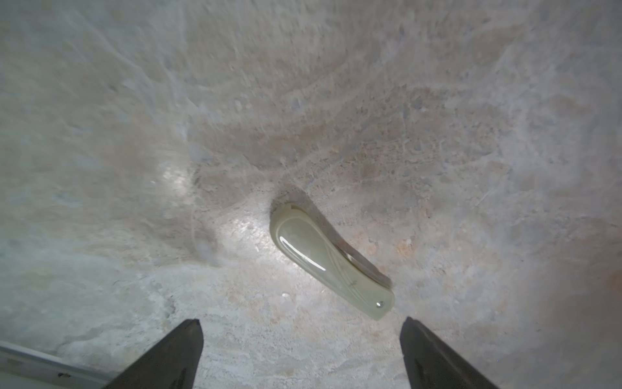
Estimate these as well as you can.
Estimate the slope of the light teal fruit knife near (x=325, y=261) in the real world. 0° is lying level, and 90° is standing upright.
5°
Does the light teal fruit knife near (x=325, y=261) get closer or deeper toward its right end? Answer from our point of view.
deeper
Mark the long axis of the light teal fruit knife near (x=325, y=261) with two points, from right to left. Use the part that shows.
(x=386, y=315) and (x=272, y=215)
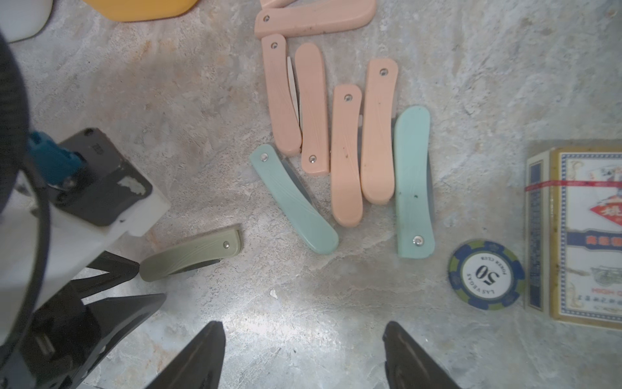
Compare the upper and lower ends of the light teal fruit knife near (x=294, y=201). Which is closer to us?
lower
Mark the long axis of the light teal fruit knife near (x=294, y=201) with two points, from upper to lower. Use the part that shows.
(x=256, y=148) and (x=331, y=252)
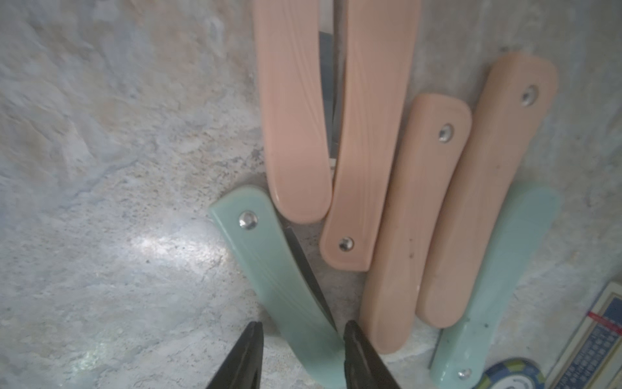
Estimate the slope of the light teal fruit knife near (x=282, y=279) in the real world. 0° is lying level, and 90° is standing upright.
3°
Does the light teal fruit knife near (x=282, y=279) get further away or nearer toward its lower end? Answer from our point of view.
further away
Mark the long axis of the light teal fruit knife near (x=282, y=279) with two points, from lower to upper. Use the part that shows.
(x=342, y=388) and (x=233, y=190)
